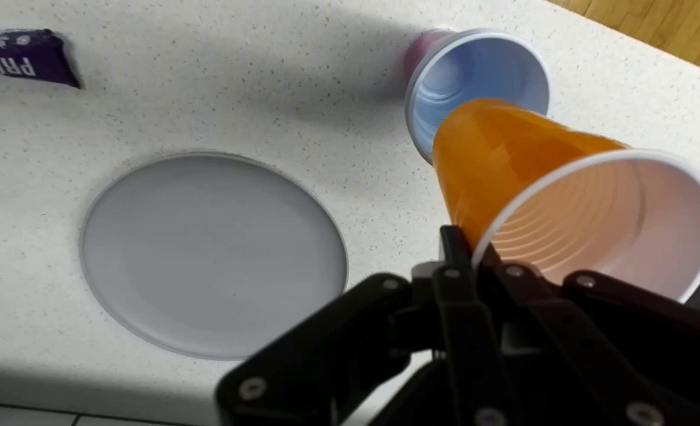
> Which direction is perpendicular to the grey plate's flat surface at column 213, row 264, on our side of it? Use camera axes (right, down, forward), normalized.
(0.02, 0.49, -0.87)
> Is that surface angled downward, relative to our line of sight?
yes
